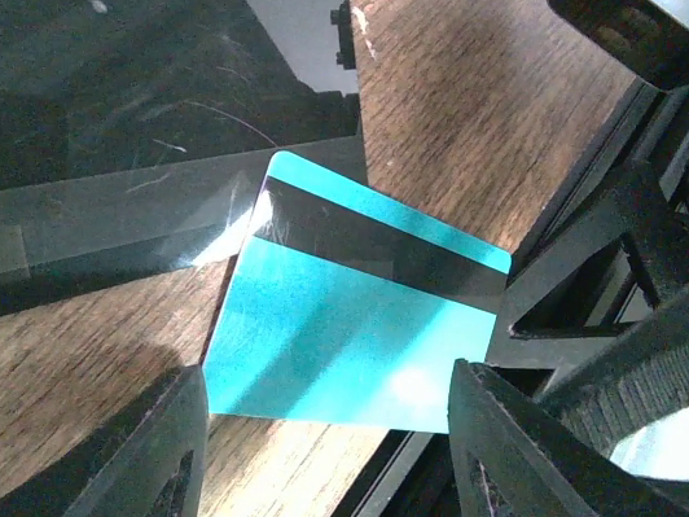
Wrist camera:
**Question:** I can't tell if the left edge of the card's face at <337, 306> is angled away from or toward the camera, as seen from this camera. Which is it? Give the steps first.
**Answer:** Normal (right, down, forward): [0.60, 0.15, -0.79]
Result: toward

